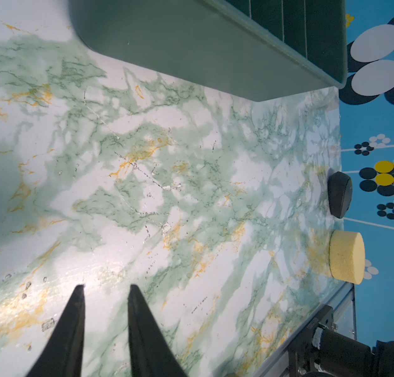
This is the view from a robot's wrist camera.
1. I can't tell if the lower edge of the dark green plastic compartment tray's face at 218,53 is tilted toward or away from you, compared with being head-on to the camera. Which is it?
Away from me.
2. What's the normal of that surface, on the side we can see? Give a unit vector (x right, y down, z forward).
x=-0.08, y=0.99, z=0.13
